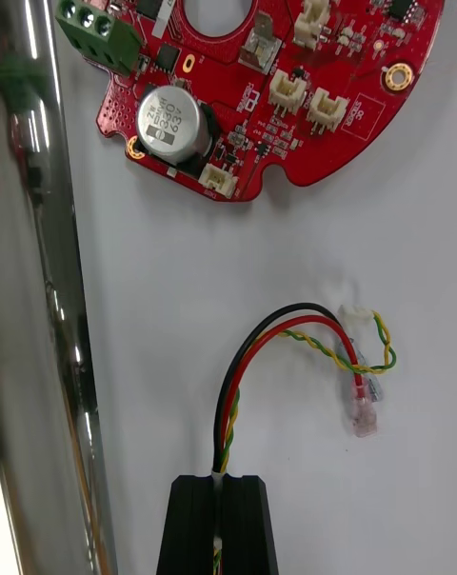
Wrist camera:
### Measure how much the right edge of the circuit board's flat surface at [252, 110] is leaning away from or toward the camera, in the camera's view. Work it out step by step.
Normal (right, down, forward): x=-0.17, y=0.13, z=-0.98
Result: toward the camera by 7°

